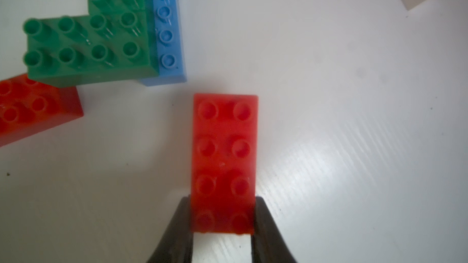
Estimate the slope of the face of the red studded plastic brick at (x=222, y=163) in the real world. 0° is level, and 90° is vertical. 3°.
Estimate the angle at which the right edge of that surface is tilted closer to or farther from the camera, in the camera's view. 1° farther.
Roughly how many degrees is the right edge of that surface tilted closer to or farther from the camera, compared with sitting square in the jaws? 1° farther.
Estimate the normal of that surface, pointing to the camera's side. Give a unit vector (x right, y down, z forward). [0.08, 0.04, -1.00]
